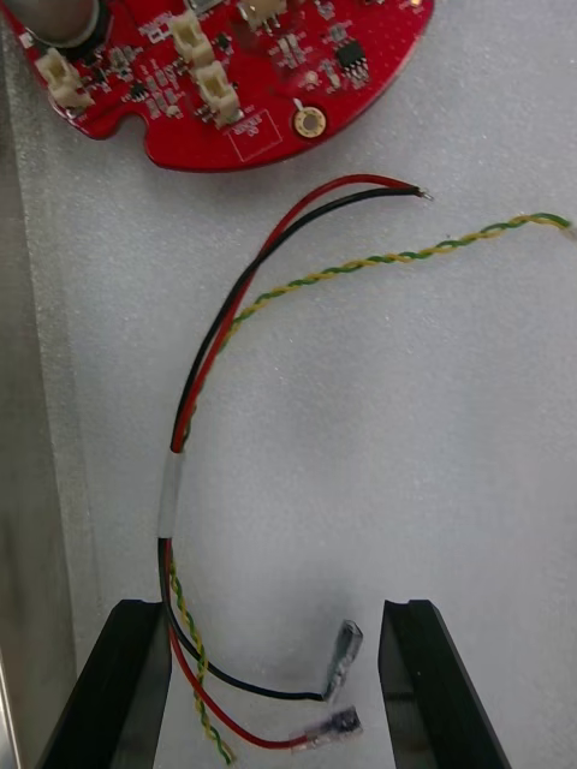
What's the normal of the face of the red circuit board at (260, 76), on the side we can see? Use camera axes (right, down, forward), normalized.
(-0.01, 0.11, -0.99)
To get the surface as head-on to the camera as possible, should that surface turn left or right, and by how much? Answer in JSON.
{"turn": "right", "degrees": 4}
